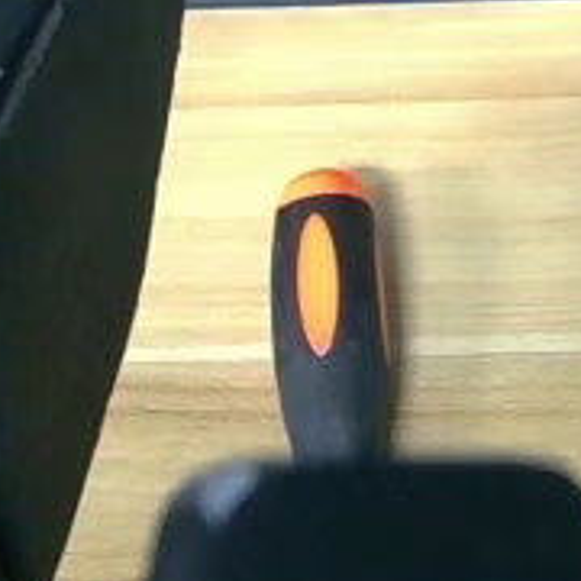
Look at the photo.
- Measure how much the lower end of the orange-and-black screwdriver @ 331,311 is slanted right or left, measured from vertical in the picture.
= Right by 4 degrees.
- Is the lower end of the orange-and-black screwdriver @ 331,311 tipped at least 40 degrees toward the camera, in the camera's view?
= No.
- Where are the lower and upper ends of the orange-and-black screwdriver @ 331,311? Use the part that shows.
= 340,461 and 322,171
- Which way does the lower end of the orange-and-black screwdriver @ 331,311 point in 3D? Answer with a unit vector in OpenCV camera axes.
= (0.07, 0.94, -0.32)
